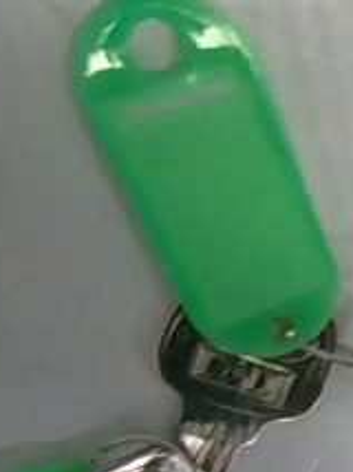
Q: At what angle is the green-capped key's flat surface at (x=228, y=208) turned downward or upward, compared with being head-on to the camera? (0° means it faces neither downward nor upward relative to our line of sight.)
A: 13 degrees downward.
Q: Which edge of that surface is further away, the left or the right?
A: The right edge.
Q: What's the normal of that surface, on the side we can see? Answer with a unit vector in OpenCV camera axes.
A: (0.23, 0.24, -0.94)
